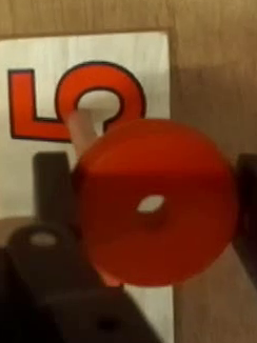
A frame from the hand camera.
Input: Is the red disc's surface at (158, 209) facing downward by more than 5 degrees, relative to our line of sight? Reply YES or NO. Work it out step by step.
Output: Normal (right, down, forward): (0.15, 0.25, -0.96)
Result: YES
